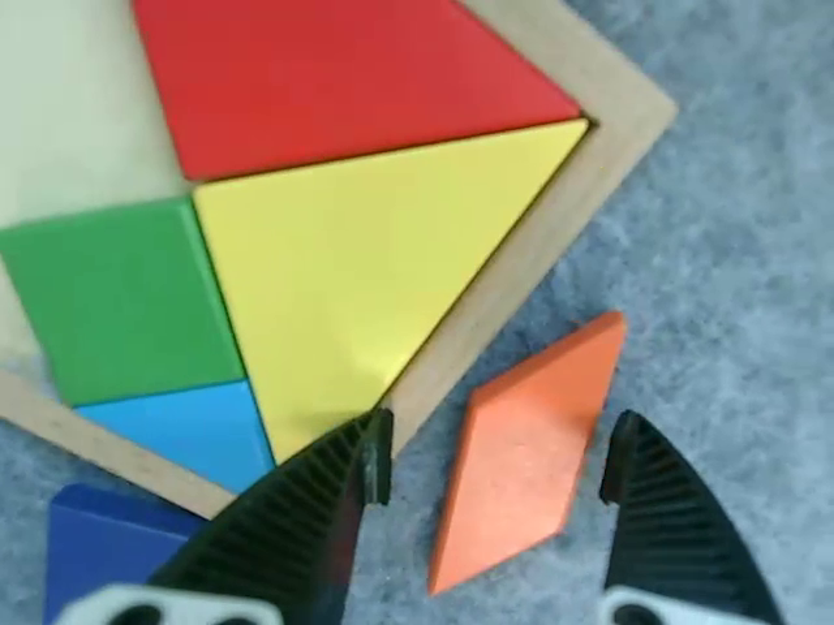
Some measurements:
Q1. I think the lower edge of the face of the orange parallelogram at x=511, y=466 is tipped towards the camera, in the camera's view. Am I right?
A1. no

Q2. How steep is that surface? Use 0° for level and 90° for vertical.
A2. 3 degrees

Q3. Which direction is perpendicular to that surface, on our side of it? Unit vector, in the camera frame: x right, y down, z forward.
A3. (0.01, 0.38, -0.93)

